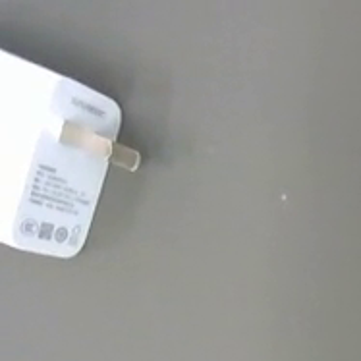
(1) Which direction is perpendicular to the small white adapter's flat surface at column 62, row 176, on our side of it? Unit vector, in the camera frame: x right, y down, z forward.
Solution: (0.70, 0.34, -0.62)
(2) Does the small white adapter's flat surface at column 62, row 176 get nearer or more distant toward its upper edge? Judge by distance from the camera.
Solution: Nearer.
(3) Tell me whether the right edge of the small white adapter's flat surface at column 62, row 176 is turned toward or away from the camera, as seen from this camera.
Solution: Away.
